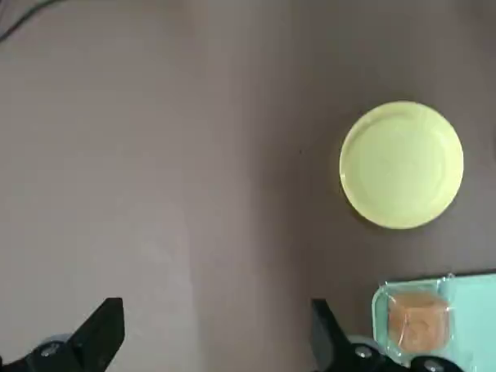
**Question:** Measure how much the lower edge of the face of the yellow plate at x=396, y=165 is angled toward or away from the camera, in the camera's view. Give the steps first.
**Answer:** Normal (right, down, forward): x=0.04, y=0.00, z=-1.00
Result: 3 degrees toward

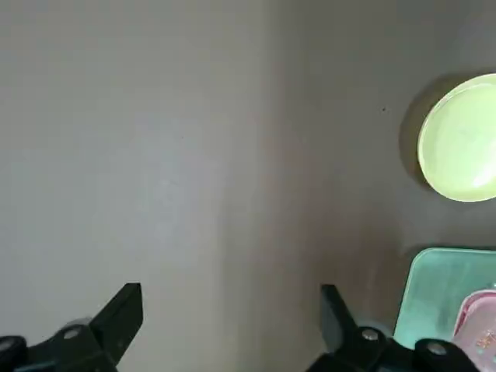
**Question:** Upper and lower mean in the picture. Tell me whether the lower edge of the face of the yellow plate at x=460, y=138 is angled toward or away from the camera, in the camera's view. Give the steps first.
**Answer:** Normal (right, down, forward): x=0.02, y=0.26, z=-0.97
Result: away

